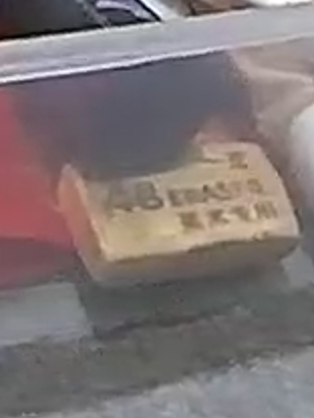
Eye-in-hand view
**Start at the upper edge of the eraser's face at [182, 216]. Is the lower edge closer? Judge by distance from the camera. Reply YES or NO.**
NO

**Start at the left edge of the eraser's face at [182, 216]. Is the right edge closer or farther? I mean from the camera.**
Farther.

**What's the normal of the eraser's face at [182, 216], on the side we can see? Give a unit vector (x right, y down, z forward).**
(0.32, 0.78, -0.54)

